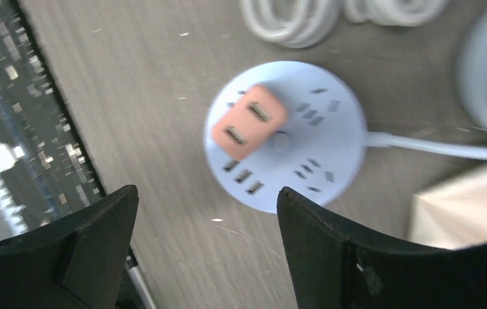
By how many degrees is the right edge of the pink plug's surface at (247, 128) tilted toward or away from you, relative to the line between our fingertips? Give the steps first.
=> Normal (right, down, forward): (-0.06, 0.18, -0.98)
Line between the fingertips: (0.99, 0.00, 0.12)
Result: toward me by 10 deg
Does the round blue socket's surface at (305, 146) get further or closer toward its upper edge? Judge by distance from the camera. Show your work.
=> Normal (right, down, forward): (-0.12, 0.23, -0.97)
Result: closer
